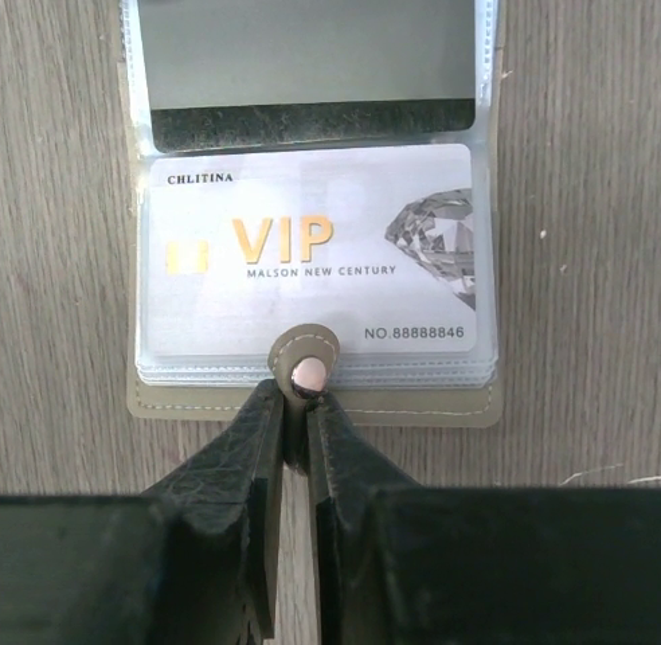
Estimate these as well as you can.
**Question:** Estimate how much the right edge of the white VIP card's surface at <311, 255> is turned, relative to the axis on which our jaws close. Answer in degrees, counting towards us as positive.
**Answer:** 7

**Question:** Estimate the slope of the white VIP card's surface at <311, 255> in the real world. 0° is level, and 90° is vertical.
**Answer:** 11°

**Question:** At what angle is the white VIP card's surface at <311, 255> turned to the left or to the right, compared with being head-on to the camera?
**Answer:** to the left by 6°

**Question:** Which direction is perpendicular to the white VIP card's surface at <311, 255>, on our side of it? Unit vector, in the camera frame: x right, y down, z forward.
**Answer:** (-0.07, 0.01, -1.00)

